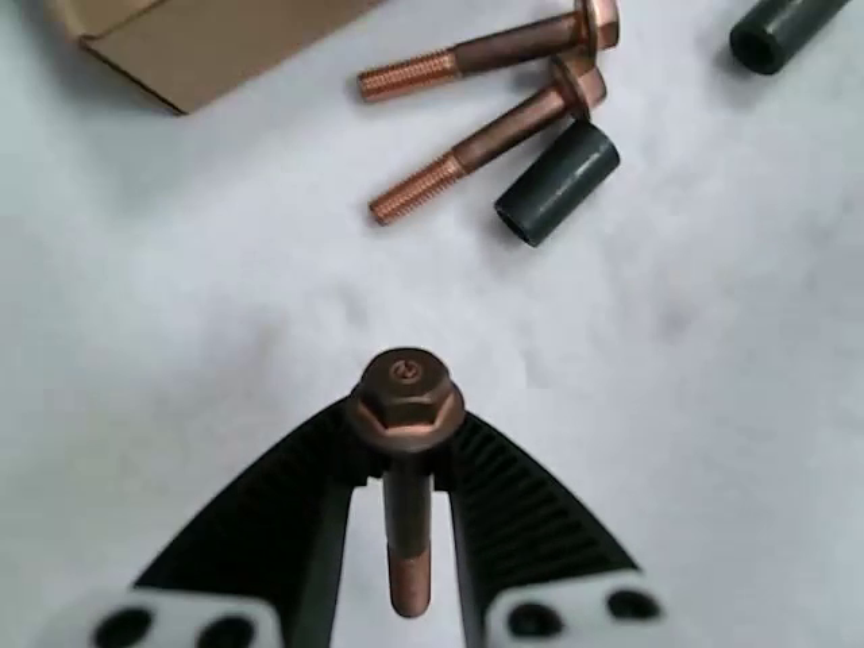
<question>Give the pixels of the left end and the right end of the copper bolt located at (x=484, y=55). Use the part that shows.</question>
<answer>(x=359, y=89) and (x=618, y=18)</answer>
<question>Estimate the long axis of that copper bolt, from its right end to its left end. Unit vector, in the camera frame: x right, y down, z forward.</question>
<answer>(-0.96, 0.18, 0.19)</answer>
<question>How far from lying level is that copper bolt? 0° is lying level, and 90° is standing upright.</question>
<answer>8 deg</answer>
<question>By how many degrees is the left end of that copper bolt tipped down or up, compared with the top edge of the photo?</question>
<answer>Down by 15 deg</answer>
